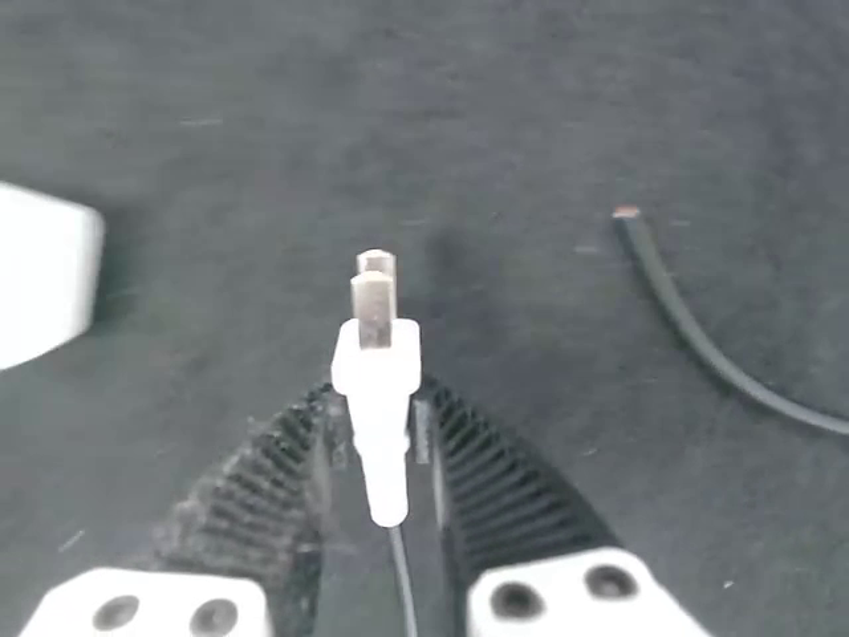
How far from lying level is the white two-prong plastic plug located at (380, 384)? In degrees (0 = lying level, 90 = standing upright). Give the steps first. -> Ends: lower (387, 527); upper (374, 250)
Axis, upper to lower (right, down, forward): [0.02, 0.96, 0.29]
Up: [0.08, 0.33, -0.94]
Result: 3 degrees.
